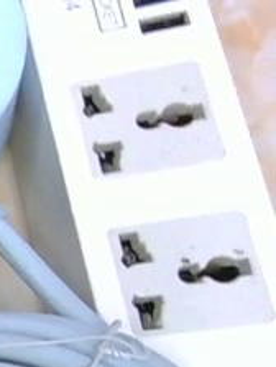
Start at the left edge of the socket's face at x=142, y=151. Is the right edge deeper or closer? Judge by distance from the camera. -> Deeper.
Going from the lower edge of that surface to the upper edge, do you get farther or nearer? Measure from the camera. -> Farther.
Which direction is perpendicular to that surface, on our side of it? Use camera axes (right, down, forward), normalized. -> x=0.36, y=-0.46, z=-0.81
